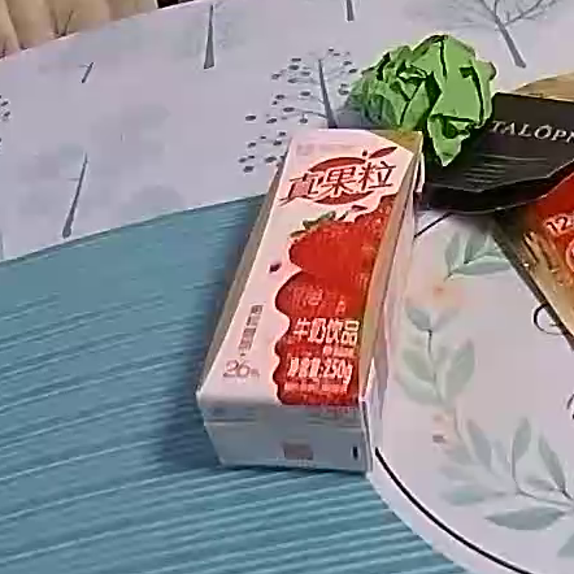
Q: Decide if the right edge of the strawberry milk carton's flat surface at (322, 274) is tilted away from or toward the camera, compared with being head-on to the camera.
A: Toward
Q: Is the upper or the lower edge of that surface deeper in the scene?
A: Upper
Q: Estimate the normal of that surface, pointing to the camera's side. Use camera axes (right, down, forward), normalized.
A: (-0.14, -0.70, -0.70)
